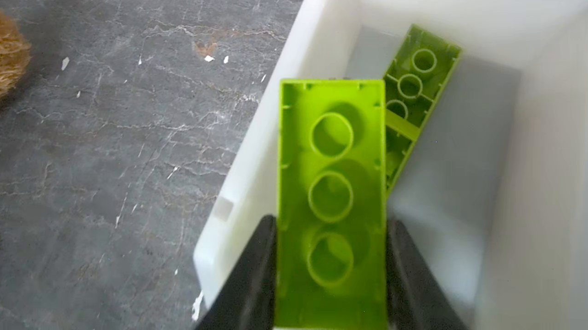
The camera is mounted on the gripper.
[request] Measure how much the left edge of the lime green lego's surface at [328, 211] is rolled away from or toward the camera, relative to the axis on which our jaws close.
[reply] Away by 4°.
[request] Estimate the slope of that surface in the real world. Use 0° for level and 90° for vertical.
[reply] 9°.
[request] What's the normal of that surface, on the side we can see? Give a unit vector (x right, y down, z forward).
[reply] [-0.18, 0.03, -0.98]
